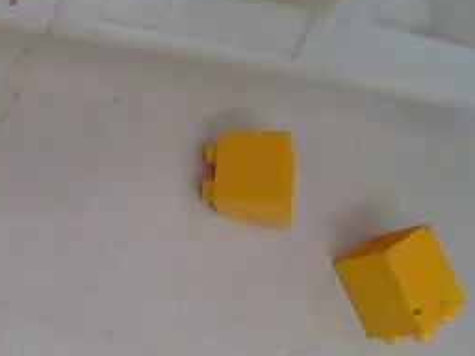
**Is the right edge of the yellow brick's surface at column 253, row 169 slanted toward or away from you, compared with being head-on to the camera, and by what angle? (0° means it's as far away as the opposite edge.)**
6° toward

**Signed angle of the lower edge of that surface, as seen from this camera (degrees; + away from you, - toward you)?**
-20

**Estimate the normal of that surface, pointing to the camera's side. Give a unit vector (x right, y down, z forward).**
[-0.12, -0.33, -0.94]

